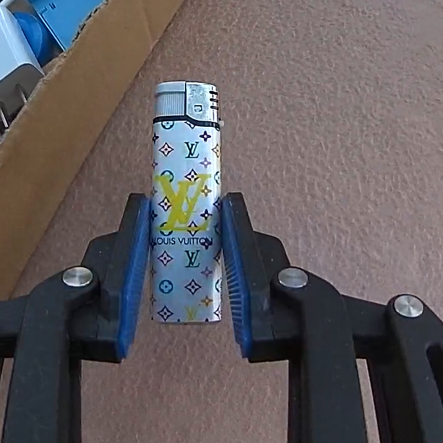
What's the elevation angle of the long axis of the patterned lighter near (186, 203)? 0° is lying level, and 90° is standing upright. 7°
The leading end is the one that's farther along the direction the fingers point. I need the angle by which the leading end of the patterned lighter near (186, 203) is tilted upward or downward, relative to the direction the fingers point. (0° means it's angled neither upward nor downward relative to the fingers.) 57° up
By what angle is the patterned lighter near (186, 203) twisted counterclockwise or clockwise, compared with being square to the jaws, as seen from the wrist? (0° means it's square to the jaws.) 2° CW
